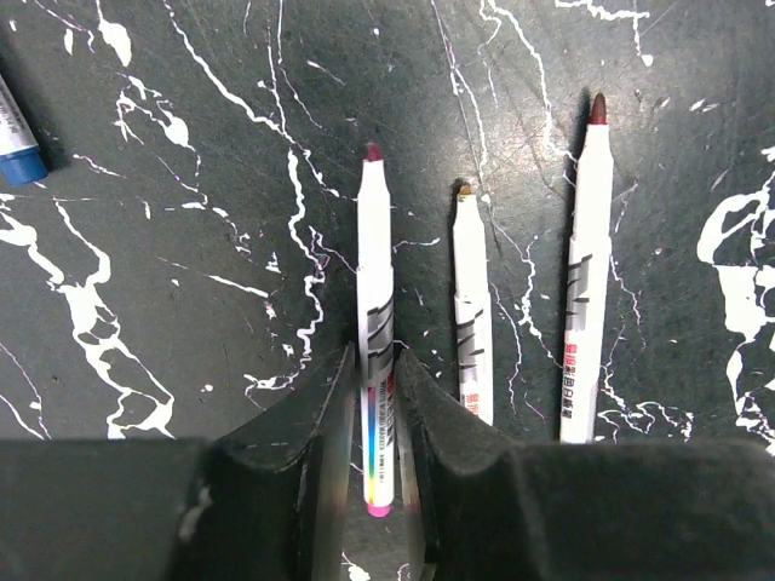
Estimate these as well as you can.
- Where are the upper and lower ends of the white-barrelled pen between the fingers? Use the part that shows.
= (371, 144) and (379, 516)
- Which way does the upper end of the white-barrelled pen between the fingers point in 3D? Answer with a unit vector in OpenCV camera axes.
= [-0.01, -0.93, -0.36]
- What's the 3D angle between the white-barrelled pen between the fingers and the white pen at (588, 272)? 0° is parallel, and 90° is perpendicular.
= 8°.
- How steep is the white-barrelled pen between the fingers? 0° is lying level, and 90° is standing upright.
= 8°.
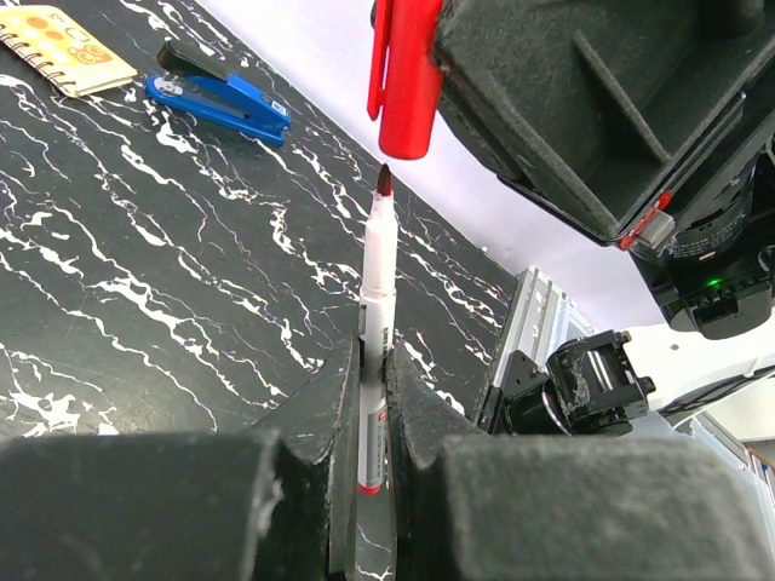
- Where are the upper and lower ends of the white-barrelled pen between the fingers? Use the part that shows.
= (387, 165) and (366, 493)
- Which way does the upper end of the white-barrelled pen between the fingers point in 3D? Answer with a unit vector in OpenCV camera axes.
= [0.06, -0.87, -0.49]
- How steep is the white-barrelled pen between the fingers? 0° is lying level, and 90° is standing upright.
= 55°.
